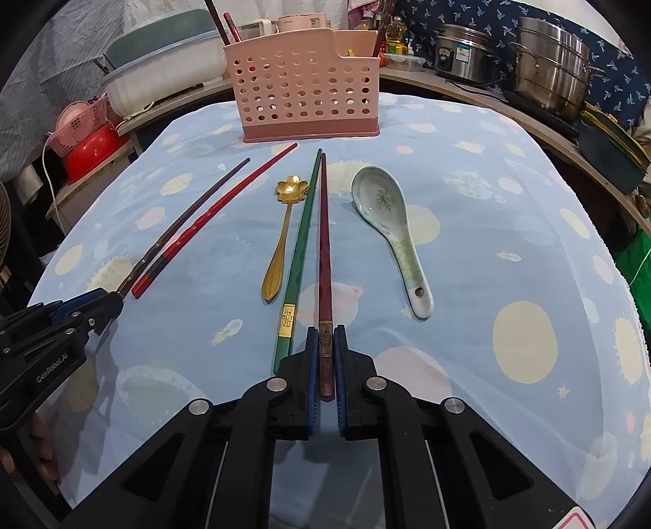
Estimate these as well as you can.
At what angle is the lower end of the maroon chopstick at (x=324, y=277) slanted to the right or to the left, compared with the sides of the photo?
To the right by 1°.
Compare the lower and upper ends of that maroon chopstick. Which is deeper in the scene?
The upper end.
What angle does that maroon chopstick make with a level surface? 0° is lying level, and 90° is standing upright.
2°.
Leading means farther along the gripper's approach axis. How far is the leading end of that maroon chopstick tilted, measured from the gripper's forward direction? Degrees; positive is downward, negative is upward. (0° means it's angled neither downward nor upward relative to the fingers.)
-35
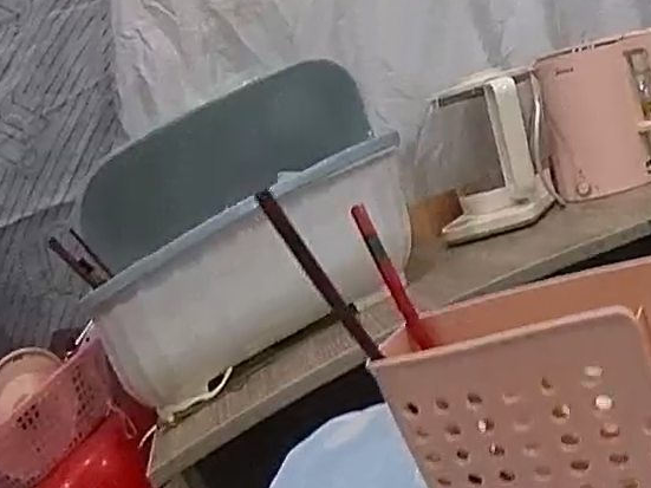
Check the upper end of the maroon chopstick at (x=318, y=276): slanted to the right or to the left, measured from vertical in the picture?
To the left.
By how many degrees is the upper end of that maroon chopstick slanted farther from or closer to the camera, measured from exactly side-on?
Closer to the camera by 19°.
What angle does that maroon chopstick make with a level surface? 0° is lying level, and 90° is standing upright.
73°.
